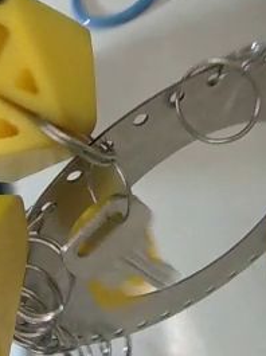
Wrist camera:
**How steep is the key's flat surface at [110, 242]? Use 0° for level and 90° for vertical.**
85°

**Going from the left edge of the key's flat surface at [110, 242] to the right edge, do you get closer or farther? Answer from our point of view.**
farther

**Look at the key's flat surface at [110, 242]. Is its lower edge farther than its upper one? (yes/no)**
yes

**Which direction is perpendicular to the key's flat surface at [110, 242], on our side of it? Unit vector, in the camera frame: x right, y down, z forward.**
(0.40, 0.67, -0.63)

